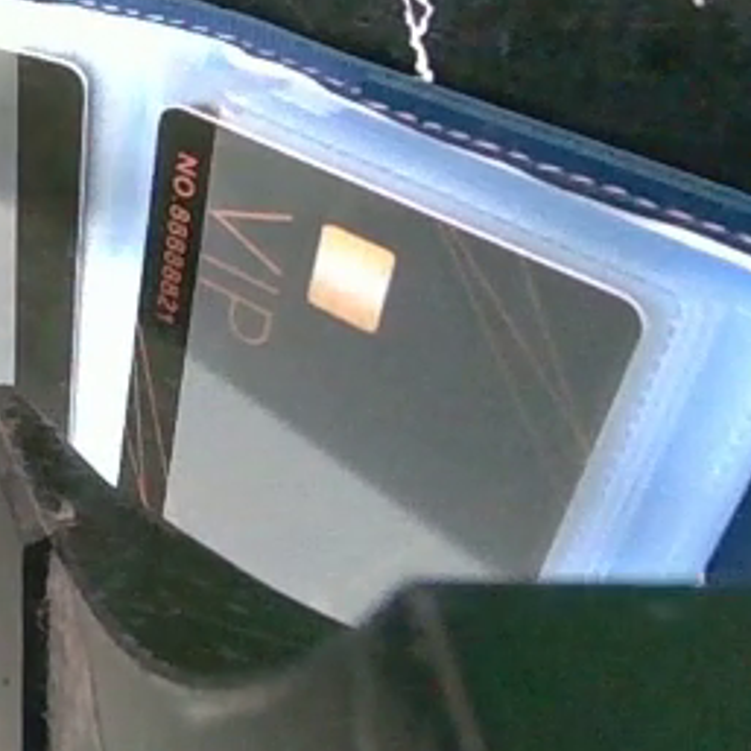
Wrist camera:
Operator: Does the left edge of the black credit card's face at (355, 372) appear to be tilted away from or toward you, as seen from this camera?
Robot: Away from me.
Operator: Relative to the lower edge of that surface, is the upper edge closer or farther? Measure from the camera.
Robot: Closer.
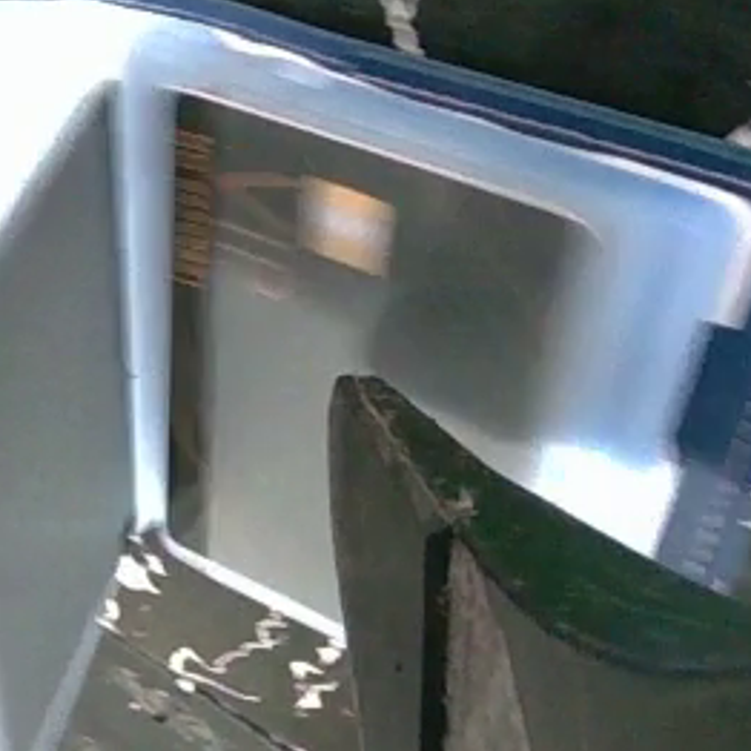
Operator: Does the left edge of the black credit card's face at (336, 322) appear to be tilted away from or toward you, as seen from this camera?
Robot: Away from me.
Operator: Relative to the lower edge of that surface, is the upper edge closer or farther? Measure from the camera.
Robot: Closer.
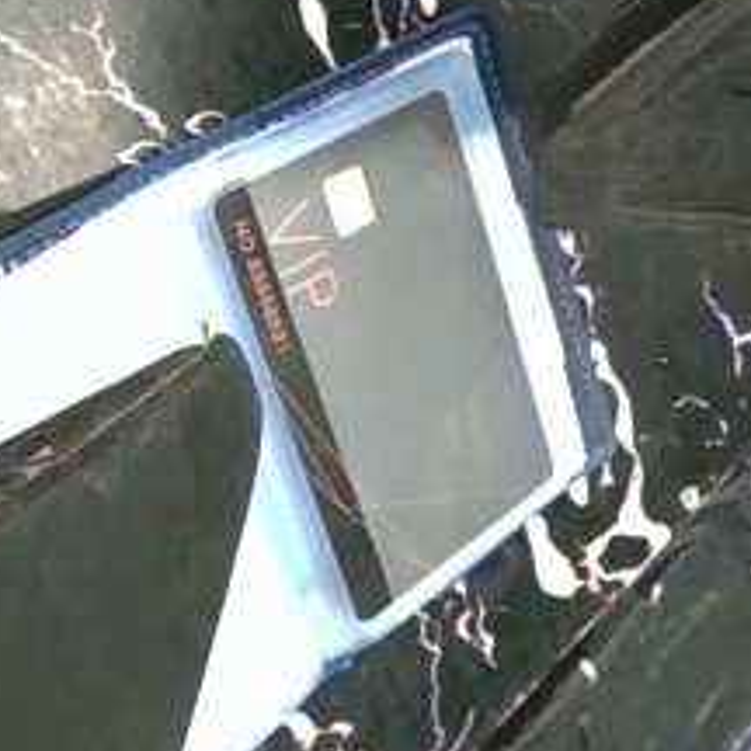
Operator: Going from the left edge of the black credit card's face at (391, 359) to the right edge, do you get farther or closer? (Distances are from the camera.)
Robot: Farther.
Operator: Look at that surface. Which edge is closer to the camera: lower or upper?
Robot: The upper edge.
